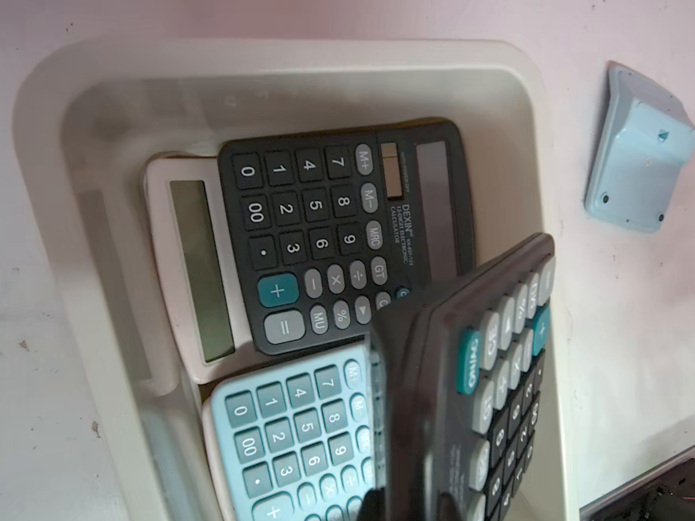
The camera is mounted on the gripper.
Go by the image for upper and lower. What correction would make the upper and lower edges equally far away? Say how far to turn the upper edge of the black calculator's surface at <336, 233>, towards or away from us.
Turn it 2 degrees away from us.
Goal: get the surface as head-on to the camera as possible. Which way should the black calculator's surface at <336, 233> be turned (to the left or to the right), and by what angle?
Turn it 9 degrees left.
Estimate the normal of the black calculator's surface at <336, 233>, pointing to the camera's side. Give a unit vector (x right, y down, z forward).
x=0.19, y=0.09, z=-0.98
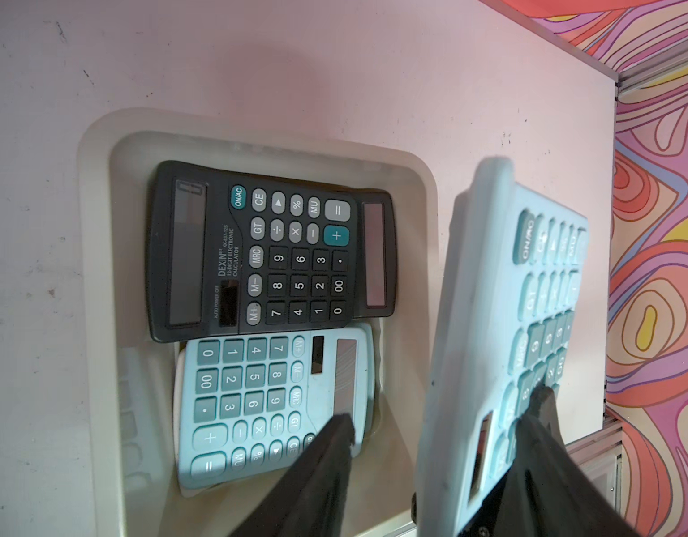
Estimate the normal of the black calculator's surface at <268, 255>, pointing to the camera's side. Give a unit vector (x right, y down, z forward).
x=0.30, y=0.02, z=-0.95
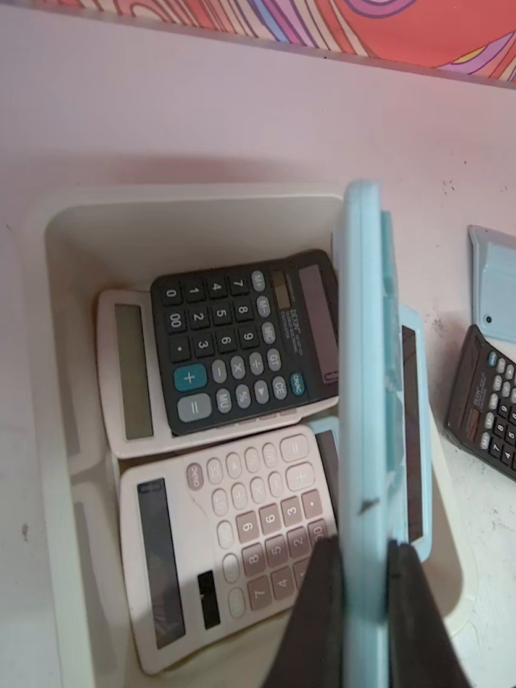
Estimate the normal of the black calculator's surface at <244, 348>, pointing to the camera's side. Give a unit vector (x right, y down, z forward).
x=0.03, y=-0.28, z=-0.96
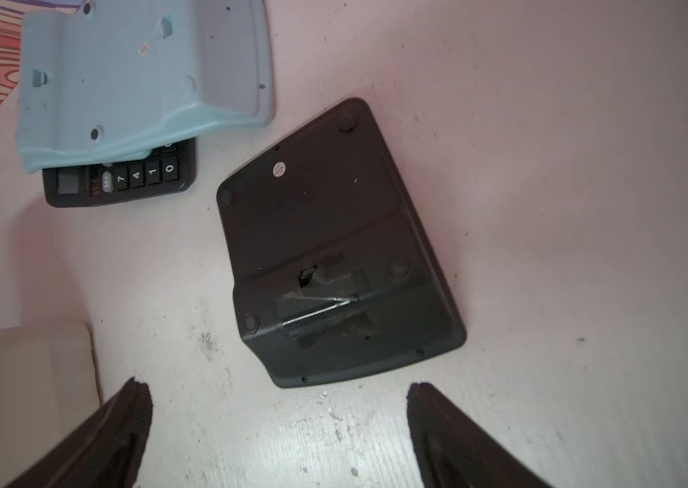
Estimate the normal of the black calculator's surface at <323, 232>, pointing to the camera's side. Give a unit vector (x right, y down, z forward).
x=-0.31, y=-0.24, z=-0.92
